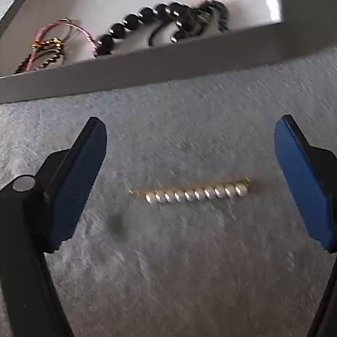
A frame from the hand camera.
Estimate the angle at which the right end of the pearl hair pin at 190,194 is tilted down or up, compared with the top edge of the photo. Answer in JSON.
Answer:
{"direction": "up", "degrees": 5}
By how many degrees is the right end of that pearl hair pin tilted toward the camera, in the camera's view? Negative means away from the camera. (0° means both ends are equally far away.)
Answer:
17
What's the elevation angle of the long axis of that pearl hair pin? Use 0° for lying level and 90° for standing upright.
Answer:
1 degree
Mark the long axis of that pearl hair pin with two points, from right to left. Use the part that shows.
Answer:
250,187 and 129,197
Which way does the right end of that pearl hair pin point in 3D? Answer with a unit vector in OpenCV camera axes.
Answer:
(0.94, -0.09, -0.34)
